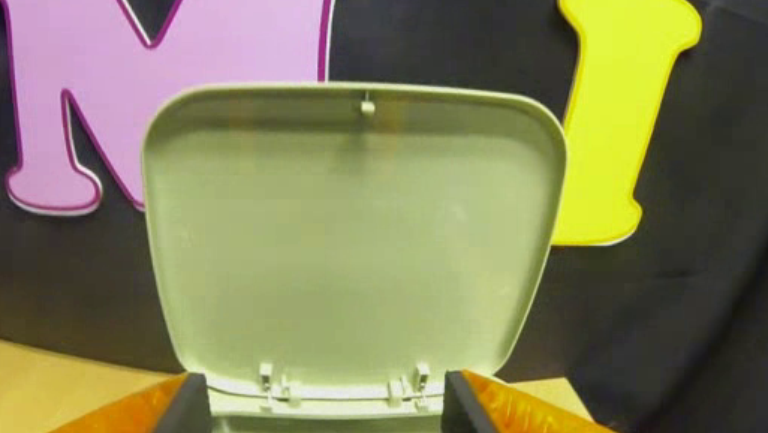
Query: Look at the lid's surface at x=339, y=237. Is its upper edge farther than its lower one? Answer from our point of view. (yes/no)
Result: No.
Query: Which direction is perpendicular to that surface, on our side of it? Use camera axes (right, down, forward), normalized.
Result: (0.11, 0.39, -0.92)
